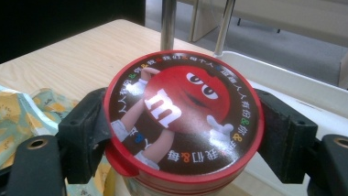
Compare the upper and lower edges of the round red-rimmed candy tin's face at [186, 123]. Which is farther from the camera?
upper
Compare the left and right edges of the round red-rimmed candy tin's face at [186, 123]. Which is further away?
right
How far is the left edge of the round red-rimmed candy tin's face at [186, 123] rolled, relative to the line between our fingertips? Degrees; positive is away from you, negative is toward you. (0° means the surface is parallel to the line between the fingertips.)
-2
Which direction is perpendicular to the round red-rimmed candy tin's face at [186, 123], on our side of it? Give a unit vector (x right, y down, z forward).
(0.10, -0.56, -0.82)
